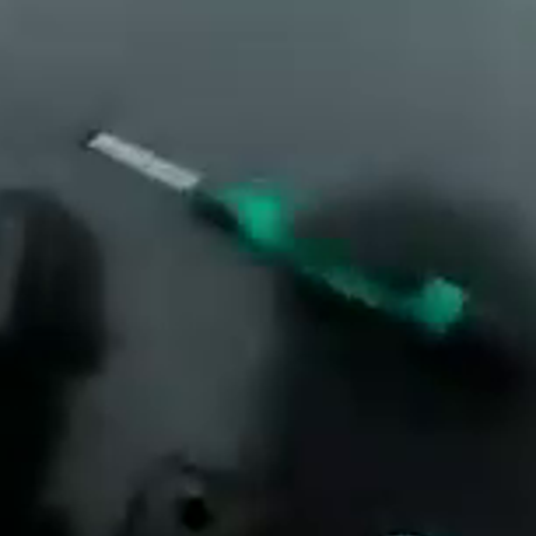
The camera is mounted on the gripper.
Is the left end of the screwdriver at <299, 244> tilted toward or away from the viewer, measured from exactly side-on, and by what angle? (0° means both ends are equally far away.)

24° away.

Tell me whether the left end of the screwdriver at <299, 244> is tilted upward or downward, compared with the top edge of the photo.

Up.

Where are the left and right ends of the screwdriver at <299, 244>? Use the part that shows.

<89, 137> and <505, 356>

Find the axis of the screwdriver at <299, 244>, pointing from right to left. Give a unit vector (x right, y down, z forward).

(-0.81, -0.44, 0.38)

